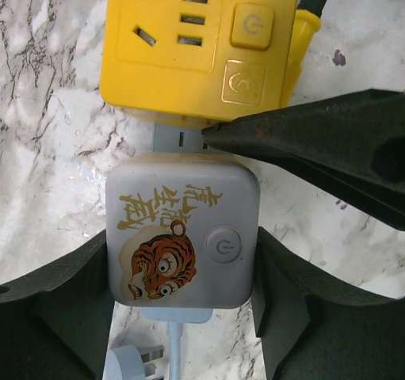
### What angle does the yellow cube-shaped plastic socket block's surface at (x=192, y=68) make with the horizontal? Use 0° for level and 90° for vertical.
5 degrees

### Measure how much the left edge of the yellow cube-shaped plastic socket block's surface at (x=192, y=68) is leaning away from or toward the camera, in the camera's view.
away by 2 degrees

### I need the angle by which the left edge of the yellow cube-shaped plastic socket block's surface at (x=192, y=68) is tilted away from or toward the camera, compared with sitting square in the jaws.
away by 1 degree

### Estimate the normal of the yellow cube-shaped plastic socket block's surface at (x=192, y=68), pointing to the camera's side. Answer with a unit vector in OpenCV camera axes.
[-0.01, 0.18, -0.98]

